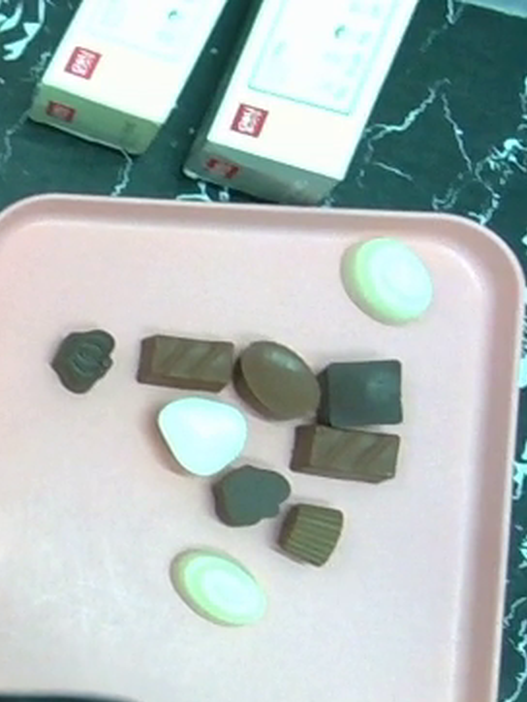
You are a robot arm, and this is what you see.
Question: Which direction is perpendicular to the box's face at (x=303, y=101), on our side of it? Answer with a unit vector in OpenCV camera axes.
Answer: [0.37, -0.19, -0.91]

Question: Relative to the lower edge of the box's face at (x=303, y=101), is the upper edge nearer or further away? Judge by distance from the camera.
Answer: Further away.

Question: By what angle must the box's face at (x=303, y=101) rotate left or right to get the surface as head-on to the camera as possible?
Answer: Turn it 24 degrees left.

